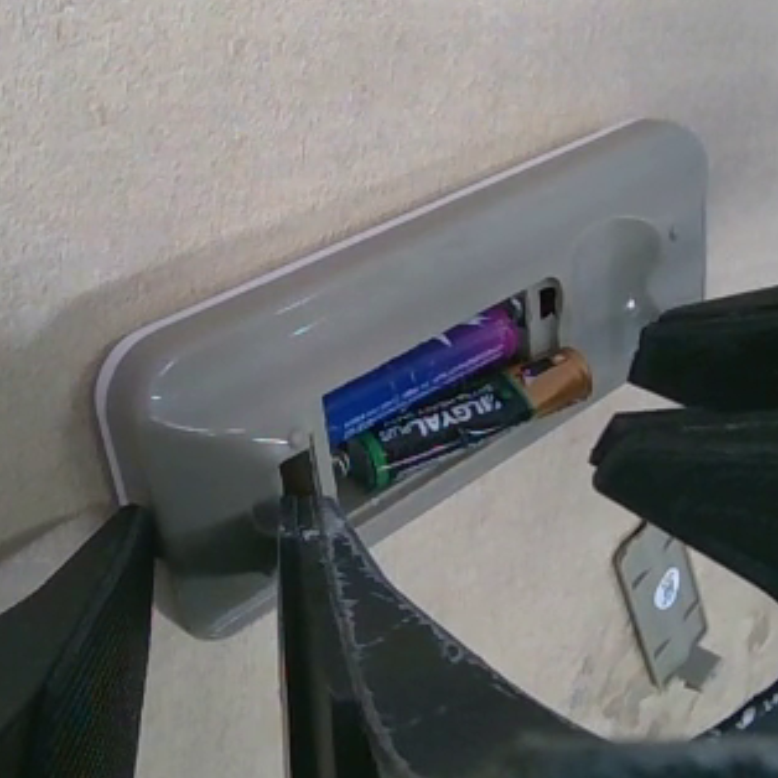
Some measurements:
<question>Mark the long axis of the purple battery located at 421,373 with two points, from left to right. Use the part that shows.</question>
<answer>321,426 and 523,319</answer>
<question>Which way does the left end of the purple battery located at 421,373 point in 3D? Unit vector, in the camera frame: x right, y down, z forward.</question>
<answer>(-0.74, 0.39, -0.55)</answer>
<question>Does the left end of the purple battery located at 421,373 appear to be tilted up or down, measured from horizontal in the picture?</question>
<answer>down</answer>
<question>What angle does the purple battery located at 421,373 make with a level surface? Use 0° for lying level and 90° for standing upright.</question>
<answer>2°</answer>
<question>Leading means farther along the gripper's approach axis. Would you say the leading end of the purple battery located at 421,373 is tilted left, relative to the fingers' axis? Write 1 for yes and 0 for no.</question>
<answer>0</answer>
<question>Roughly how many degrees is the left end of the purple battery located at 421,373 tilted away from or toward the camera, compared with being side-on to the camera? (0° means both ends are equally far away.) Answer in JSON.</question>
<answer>{"direction": "toward", "degrees": 36}</answer>
